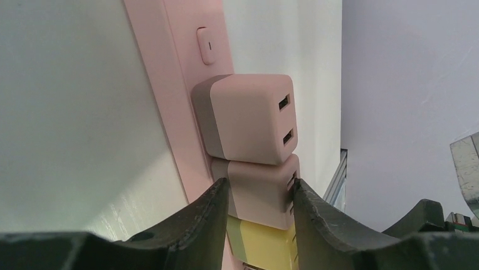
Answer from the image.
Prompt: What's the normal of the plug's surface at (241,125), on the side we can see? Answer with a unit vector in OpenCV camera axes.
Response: (-0.44, 0.44, -0.78)

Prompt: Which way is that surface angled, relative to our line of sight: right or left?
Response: left

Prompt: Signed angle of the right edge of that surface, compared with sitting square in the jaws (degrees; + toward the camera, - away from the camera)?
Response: 22

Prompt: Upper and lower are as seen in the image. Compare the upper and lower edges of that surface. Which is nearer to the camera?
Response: upper

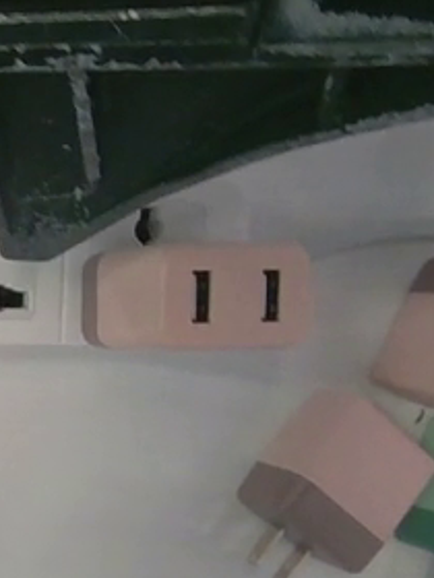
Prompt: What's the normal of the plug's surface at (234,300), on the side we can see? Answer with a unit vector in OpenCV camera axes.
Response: (0.53, 0.04, -0.85)

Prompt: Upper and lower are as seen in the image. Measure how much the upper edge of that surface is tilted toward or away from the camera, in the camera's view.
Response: toward by 3 degrees

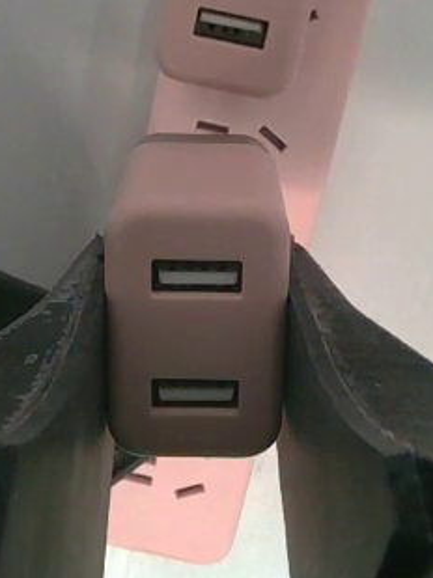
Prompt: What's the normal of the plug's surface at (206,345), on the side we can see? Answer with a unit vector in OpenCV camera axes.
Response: (0.01, 0.30, -0.95)

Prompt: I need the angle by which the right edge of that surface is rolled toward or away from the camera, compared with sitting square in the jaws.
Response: 0 degrees

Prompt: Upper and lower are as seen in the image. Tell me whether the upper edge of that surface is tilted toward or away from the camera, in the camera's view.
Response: toward

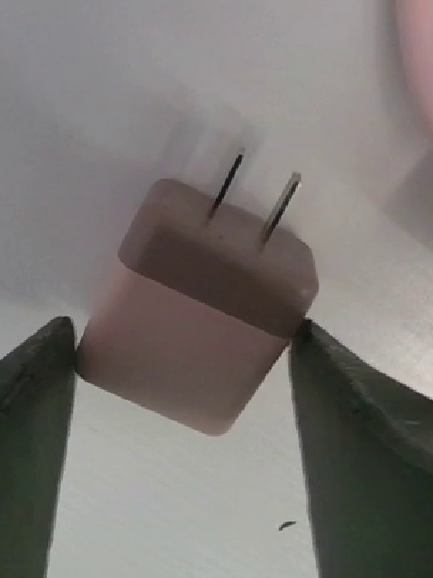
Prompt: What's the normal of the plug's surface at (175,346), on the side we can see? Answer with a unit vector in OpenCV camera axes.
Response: (-0.04, 0.47, -0.88)

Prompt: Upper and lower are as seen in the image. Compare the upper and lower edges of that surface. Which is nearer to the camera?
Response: upper

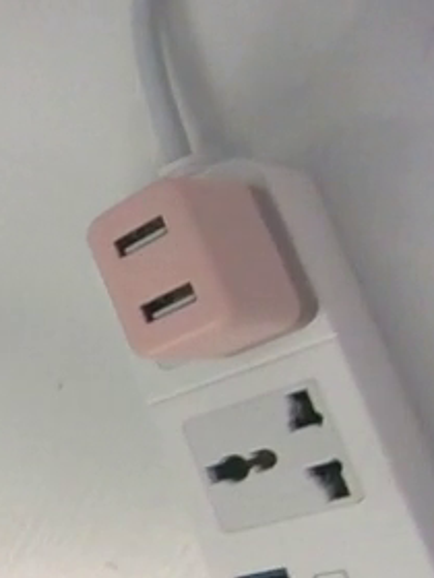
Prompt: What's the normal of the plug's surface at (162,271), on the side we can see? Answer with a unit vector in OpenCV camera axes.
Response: (-0.41, -0.03, -0.91)

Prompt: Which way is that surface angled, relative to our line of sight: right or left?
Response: left

